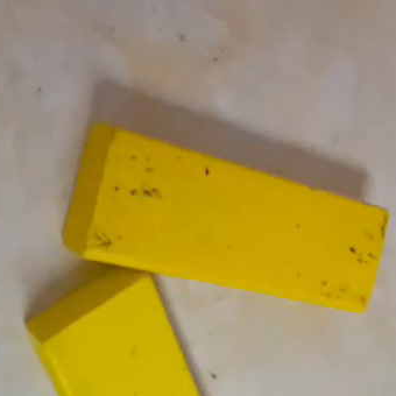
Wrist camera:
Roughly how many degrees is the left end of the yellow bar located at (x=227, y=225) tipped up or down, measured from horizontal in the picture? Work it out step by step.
Ends: left (x=77, y=179); right (x=377, y=271)
Result: 17° up
